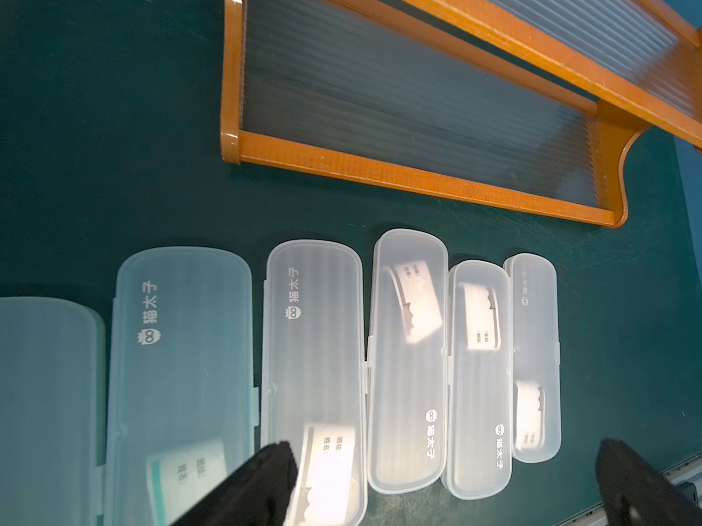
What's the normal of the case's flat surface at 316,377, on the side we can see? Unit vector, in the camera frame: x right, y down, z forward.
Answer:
(0.23, -0.14, -0.96)
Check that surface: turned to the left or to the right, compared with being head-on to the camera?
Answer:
To the right
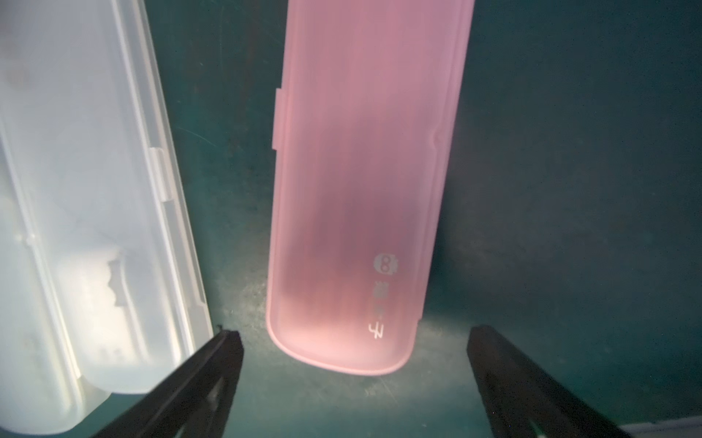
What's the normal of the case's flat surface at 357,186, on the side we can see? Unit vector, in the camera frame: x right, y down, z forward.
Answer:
(-0.07, 0.13, -0.99)
